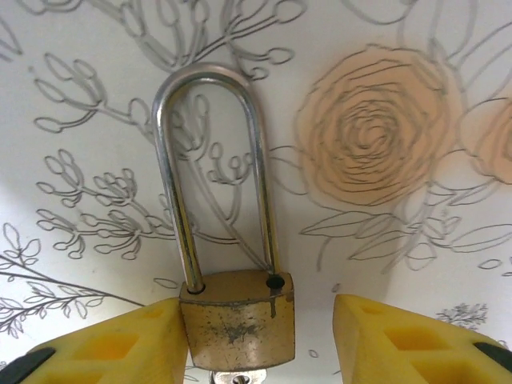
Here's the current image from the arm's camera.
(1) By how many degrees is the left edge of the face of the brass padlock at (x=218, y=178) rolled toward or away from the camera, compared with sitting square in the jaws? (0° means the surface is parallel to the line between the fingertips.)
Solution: toward by 4 deg
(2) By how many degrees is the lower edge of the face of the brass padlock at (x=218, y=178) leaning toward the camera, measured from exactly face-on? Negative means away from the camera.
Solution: -24
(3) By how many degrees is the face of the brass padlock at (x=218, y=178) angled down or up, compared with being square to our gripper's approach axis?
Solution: down by 1 deg
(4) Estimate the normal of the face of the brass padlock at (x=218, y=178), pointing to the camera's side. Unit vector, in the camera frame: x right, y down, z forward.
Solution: x=0.06, y=0.44, z=-0.90
